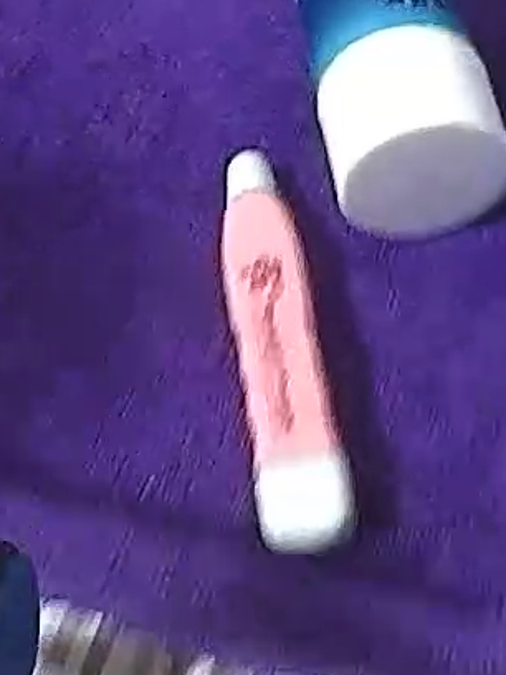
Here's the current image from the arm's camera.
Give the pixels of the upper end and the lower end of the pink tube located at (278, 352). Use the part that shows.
(245, 152) and (312, 552)
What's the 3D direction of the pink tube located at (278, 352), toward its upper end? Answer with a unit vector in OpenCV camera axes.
[-0.13, -0.84, 0.52]
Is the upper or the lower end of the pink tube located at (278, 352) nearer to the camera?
Lower.
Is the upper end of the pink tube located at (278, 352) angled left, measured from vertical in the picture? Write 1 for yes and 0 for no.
1
